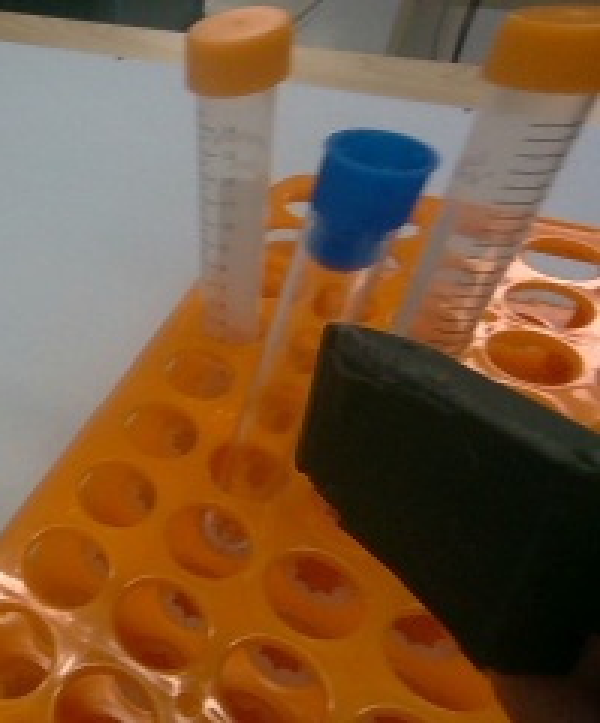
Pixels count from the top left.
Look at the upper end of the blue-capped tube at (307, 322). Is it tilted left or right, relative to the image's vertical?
right
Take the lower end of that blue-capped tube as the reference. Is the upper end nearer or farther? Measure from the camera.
nearer
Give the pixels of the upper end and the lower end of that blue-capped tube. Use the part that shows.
(390, 131) and (232, 492)
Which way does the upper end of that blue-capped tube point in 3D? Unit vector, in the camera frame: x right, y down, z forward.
[0.25, -0.60, -0.76]
